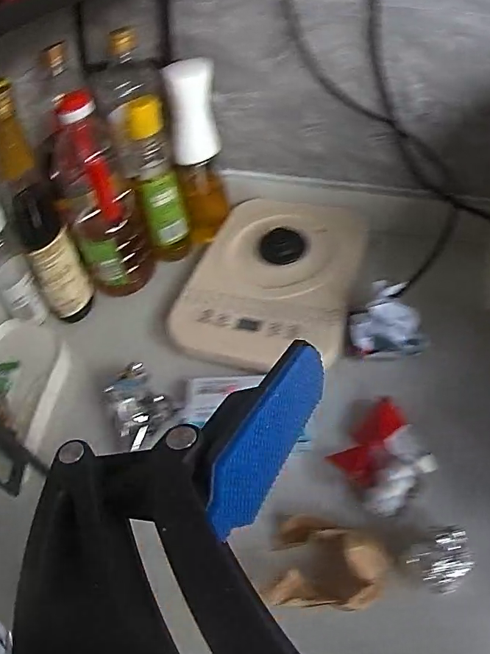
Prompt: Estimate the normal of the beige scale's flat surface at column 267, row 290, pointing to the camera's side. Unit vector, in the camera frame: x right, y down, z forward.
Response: x=-0.22, y=-0.64, z=-0.74

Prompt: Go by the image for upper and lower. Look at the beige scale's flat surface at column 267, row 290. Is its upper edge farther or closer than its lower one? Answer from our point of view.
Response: Farther.

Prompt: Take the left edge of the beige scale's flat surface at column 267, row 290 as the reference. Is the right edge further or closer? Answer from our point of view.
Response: Closer.

